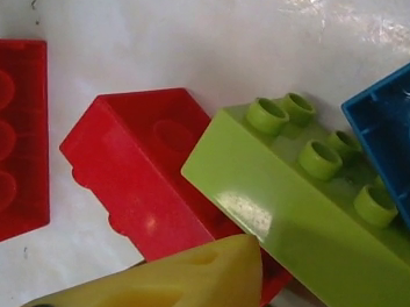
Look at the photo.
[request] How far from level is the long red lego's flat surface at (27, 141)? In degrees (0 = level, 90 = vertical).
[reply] 85 degrees.
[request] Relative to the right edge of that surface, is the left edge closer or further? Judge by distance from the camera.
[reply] Closer.
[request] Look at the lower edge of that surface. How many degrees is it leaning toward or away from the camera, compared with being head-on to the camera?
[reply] 7 degrees away from the camera.
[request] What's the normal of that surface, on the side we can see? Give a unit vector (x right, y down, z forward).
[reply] (0.76, 0.11, -0.64)
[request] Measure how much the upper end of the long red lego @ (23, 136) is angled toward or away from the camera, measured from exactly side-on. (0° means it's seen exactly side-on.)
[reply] 9 degrees toward the camera.
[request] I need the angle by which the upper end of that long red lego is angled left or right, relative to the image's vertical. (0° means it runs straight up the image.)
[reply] 1 degree left.
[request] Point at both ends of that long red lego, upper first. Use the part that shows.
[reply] (22, 40) and (25, 236)
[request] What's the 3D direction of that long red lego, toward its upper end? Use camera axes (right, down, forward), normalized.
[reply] (-0.02, -0.98, -0.20)
